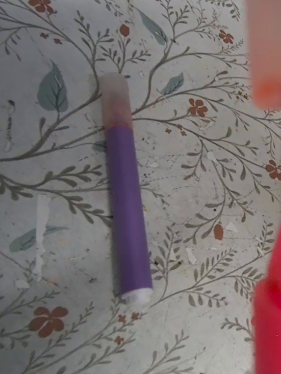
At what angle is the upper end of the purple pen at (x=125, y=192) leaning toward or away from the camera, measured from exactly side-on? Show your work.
Ends: upper (x=112, y=73); lower (x=137, y=305)
Axis, lower to upper (right, down, forward): (-0.09, -0.90, 0.42)
Result: 26° away from the camera.

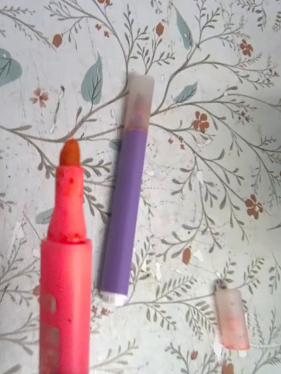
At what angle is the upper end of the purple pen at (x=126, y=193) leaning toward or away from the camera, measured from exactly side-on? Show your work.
Ends: upper (x=142, y=74); lower (x=111, y=303)
Axis, lower to upper (right, down, forward): (0.11, -0.94, 0.32)
Result: 19° away from the camera.

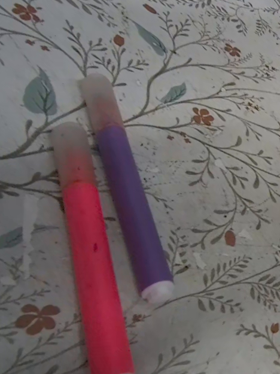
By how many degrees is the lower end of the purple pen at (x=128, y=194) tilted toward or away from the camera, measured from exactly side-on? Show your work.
Ends: lower (x=161, y=303); upper (x=91, y=73)
Axis, upper to lower (right, down, forward): (0.22, 0.82, -0.53)
Result: 33° toward the camera.

